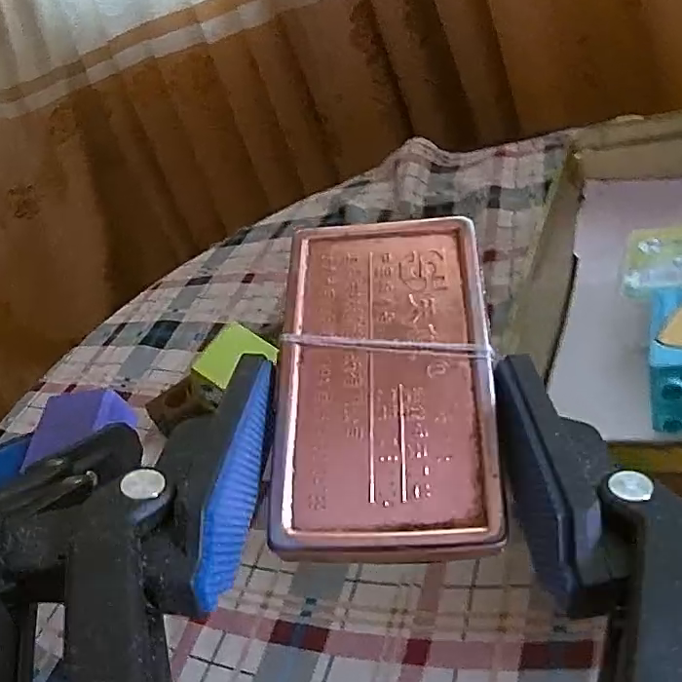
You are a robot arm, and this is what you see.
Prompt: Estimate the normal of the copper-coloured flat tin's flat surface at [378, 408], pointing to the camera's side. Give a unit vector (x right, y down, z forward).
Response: (-0.18, -0.48, -0.86)

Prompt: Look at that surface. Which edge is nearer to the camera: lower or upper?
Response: the lower edge

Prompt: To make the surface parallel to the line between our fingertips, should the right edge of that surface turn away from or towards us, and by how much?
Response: turn it away from us by 7°

